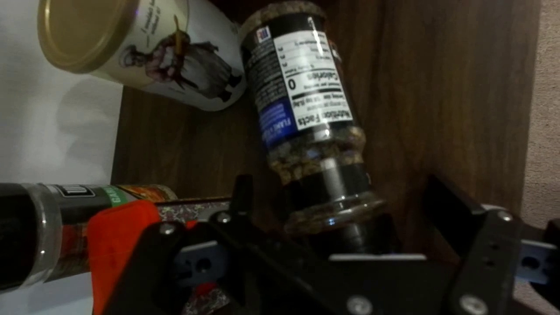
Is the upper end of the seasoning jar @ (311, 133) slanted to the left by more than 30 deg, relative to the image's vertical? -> no
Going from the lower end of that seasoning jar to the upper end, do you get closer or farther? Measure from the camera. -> farther
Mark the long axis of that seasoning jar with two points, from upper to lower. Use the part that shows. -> (270, 4) and (350, 257)
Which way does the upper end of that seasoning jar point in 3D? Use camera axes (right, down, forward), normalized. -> [-0.28, -0.95, 0.15]
